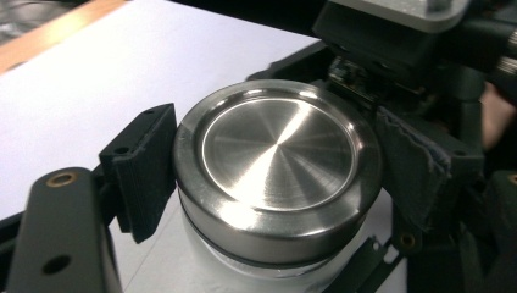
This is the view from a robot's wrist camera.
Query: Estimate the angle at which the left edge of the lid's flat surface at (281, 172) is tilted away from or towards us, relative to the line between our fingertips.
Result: Towards us by 2 degrees.
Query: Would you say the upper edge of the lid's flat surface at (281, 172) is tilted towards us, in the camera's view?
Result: No.
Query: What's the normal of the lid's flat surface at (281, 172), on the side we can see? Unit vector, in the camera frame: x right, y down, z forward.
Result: (0.03, -0.62, -0.79)
